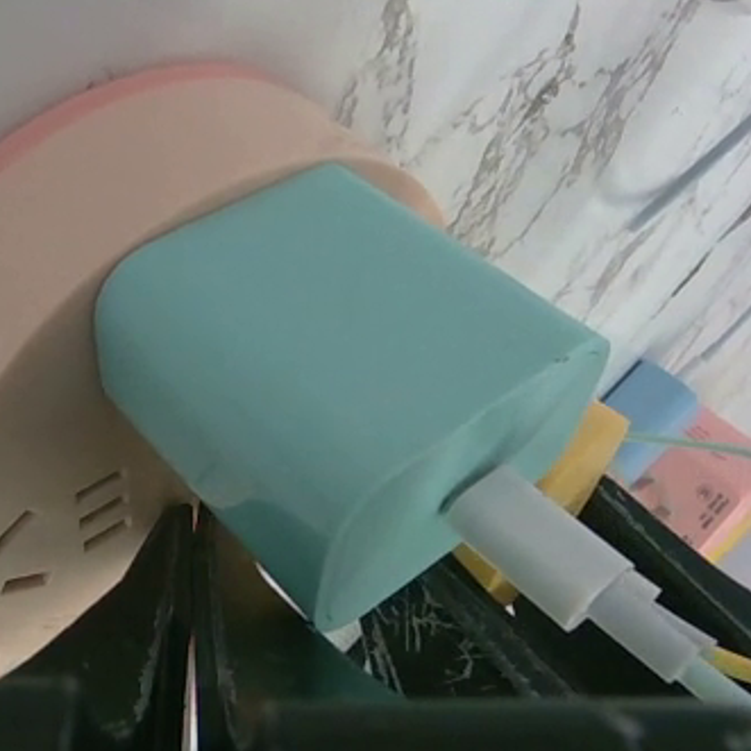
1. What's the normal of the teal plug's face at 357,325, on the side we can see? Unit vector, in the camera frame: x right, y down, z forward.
x=0.11, y=-0.63, z=-0.76
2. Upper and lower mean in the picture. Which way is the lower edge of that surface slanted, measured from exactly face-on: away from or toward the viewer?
Toward
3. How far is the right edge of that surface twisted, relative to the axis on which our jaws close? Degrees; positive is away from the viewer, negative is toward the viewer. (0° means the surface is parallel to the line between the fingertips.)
-2
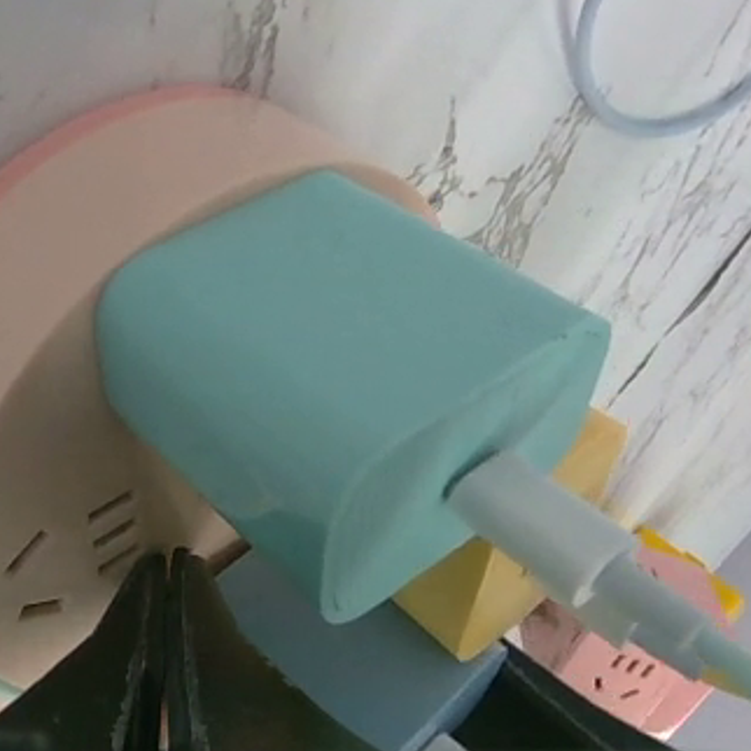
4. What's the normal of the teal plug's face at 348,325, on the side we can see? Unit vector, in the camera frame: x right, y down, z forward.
x=0.01, y=-0.72, z=-0.69
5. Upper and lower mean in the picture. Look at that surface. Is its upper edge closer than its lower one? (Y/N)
N
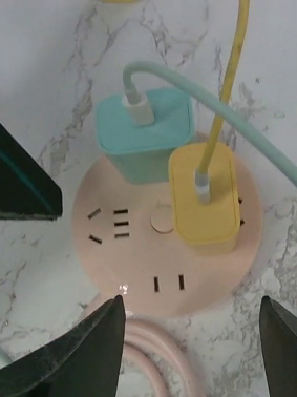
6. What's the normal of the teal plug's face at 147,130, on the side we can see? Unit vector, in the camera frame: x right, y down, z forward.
x=-0.20, y=-0.25, z=-0.95
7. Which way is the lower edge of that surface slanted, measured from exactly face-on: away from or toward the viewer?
Toward
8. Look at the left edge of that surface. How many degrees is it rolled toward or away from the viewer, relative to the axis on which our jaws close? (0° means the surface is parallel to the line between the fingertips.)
5° away
